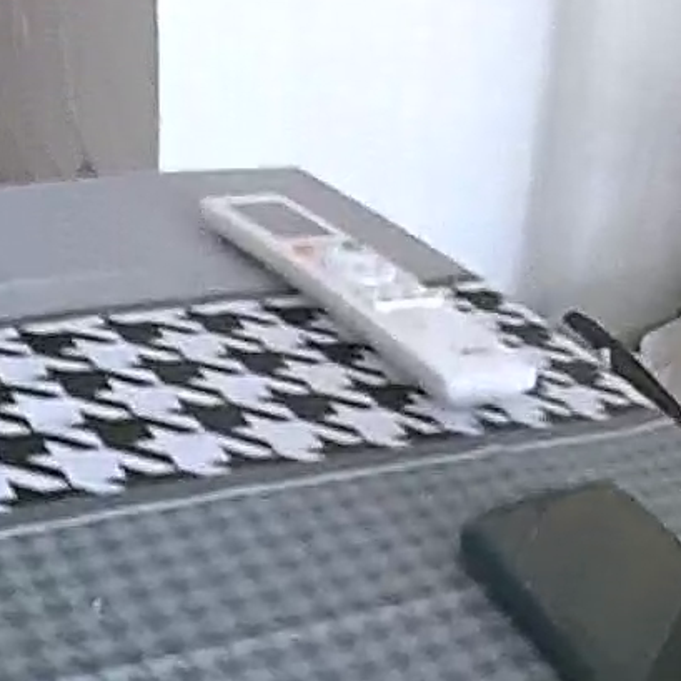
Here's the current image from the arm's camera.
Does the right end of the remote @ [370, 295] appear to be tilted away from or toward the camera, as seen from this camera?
toward
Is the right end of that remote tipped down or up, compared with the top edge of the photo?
down
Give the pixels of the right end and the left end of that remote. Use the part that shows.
[523, 409] and [209, 193]
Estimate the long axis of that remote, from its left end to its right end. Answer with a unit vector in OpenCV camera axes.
x=0.59, y=0.43, z=-0.69
